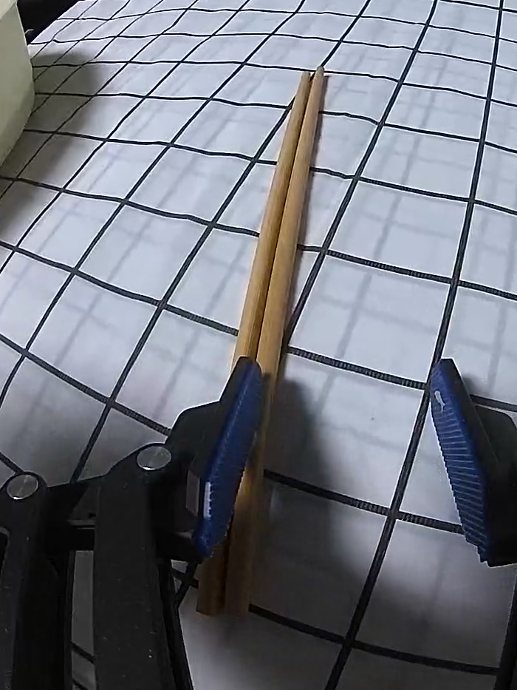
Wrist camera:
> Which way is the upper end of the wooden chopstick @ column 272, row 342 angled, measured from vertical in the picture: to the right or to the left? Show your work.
Ends: upper column 321, row 67; lower column 240, row 616
Result: Right
